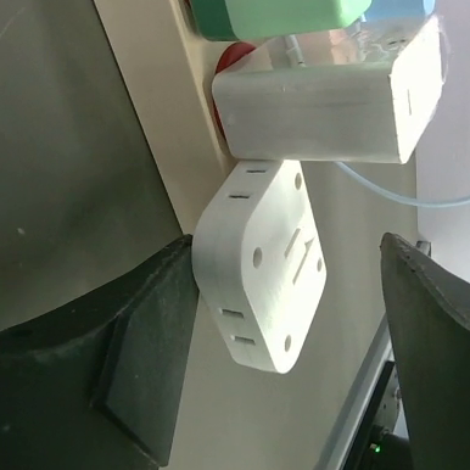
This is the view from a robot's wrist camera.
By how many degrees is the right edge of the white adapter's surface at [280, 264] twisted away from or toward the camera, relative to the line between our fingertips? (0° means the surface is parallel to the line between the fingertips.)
65° away from the camera.
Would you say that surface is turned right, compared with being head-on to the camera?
Yes.
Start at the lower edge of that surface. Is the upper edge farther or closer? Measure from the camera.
Closer.
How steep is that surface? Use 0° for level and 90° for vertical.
1°.
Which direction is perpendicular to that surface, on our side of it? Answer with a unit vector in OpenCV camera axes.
x=0.85, y=0.09, z=-0.53
